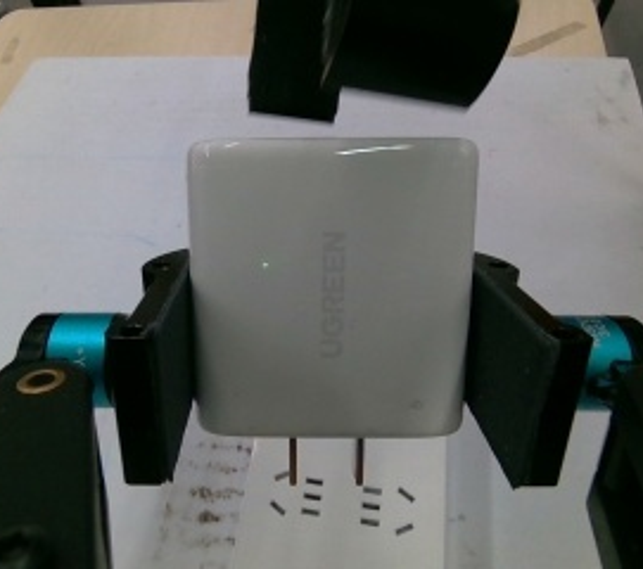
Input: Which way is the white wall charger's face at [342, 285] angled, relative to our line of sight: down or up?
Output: down
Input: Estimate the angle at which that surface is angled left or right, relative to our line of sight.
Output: 6° right
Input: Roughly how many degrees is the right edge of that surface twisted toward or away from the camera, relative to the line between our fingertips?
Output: 2° toward the camera
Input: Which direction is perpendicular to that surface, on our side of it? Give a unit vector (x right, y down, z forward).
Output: (0.05, 0.18, -0.98)
